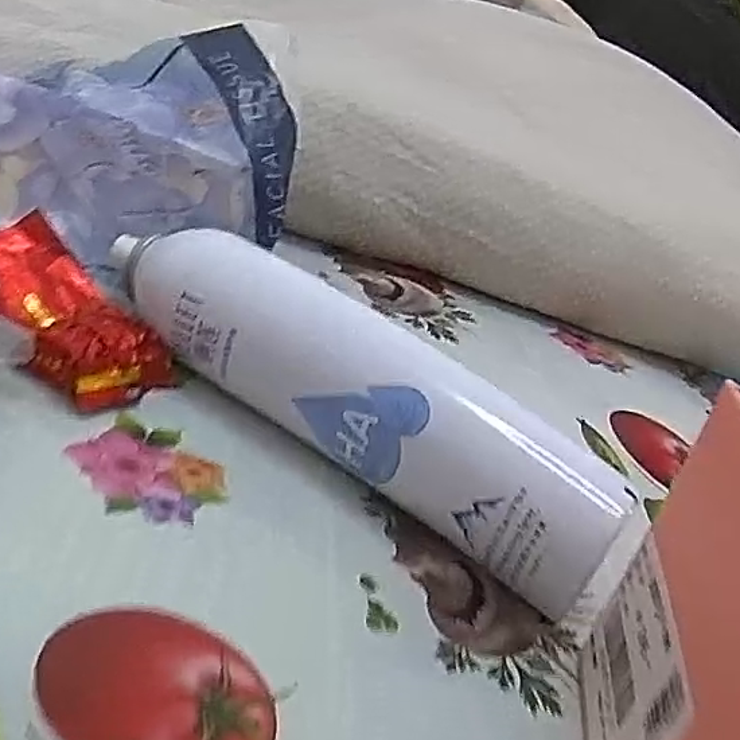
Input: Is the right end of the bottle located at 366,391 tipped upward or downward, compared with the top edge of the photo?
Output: downward
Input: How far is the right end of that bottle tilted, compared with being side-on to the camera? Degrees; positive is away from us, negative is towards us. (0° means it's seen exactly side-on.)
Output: -18
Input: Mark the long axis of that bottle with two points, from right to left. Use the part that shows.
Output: 597,568 and 116,239
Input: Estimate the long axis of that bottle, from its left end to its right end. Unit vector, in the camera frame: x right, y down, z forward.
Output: (0.81, 0.51, -0.29)
